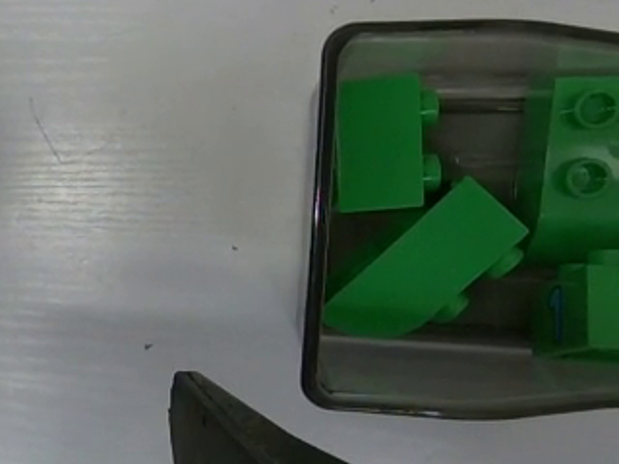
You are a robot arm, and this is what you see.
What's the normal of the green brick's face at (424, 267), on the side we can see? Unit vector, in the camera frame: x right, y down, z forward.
(0.09, 0.04, -0.99)
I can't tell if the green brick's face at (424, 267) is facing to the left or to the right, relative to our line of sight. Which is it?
Right
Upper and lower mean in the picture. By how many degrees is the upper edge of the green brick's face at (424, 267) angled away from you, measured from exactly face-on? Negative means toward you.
-5
